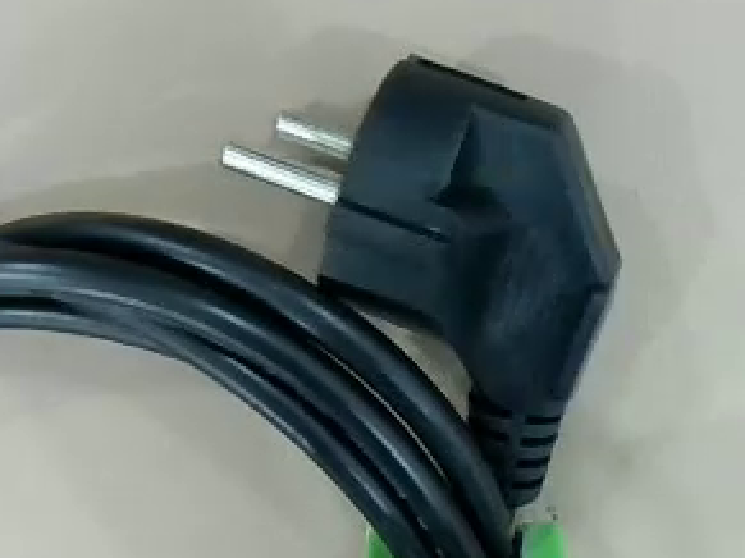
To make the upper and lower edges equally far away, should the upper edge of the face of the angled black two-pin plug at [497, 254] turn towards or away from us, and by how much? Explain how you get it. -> Normal (right, down, forward): (-0.12, 0.32, -0.94)
Result: Turn it 17° away from us.
